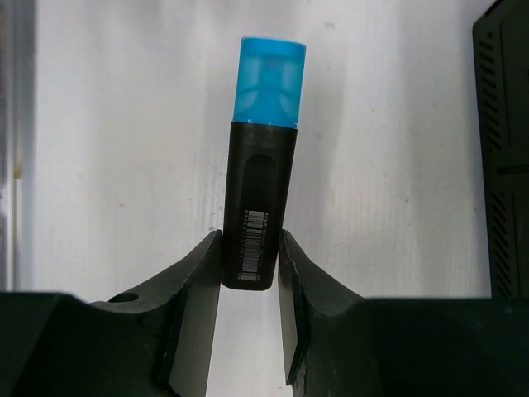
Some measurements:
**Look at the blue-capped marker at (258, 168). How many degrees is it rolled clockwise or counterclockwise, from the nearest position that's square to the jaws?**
8° clockwise.

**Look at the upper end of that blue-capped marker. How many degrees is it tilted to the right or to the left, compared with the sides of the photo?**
7° to the right.

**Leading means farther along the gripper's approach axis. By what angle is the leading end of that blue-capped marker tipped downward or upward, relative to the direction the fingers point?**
54° upward.

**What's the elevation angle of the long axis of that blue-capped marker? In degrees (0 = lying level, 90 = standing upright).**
11°.

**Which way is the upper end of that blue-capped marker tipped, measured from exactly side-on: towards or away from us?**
Towards us.

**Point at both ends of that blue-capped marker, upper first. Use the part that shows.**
(273, 39) and (245, 289)

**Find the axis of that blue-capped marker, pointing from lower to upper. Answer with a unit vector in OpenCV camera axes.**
[0.12, -0.96, -0.24]

